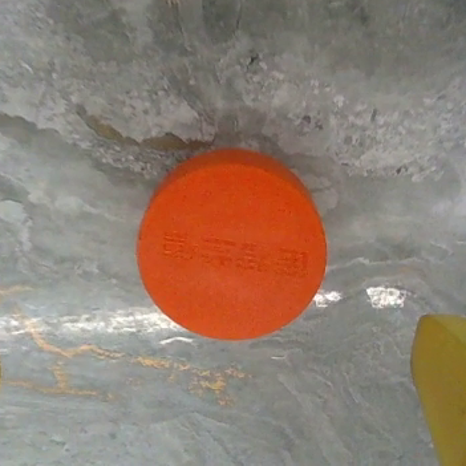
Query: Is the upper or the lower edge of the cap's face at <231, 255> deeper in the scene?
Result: The lower edge
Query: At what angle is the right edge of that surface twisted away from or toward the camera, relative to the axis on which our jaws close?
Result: Toward the camera by 4 degrees
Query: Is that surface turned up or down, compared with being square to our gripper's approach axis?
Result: Up
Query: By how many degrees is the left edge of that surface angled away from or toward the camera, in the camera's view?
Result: Away from the camera by 1 degree
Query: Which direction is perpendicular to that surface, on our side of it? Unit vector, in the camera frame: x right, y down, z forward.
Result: x=-0.02, y=0.36, z=-0.93
